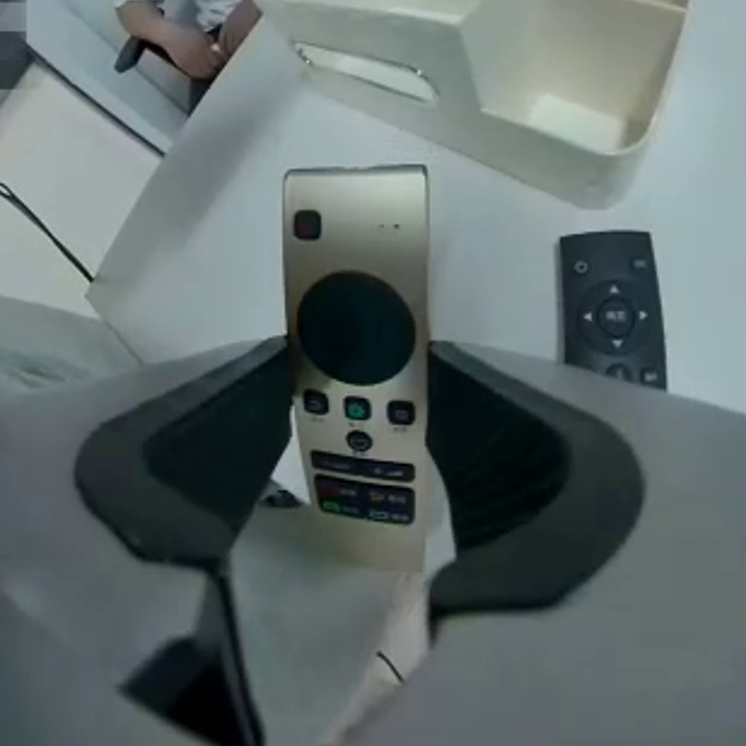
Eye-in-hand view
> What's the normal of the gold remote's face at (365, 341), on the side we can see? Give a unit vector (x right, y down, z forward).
[-0.20, 0.48, -0.86]
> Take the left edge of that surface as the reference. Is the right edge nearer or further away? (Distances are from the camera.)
nearer
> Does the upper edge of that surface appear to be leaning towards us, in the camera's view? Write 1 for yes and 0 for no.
1
